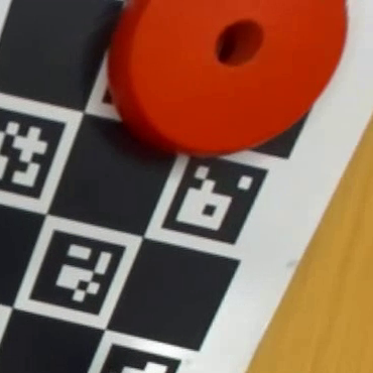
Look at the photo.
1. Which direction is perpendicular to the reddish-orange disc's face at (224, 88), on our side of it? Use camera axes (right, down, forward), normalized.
[0.43, 0.12, -0.89]
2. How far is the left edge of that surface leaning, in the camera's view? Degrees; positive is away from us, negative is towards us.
-27
